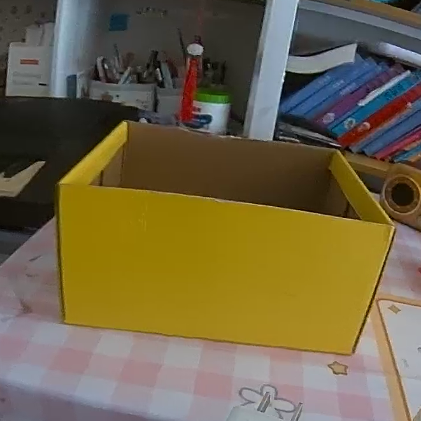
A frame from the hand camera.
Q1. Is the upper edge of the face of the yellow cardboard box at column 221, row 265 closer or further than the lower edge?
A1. Closer.

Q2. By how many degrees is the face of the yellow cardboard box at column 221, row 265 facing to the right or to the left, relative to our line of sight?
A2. 1 degree to the left.

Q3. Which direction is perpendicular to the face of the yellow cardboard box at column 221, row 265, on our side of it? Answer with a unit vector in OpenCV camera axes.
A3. [-0.04, 0.37, -0.93]

